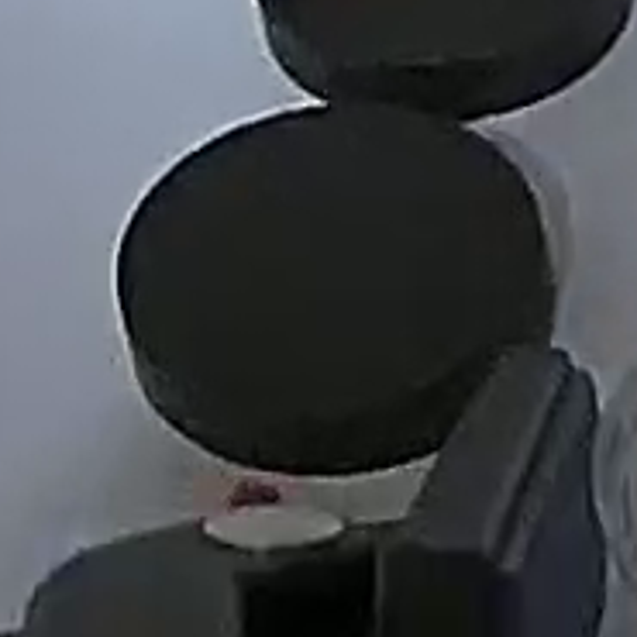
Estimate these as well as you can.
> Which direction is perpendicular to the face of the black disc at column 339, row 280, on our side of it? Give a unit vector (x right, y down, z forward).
[-0.22, -0.62, -0.75]
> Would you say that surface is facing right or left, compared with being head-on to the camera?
Left.
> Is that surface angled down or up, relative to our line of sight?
Up.
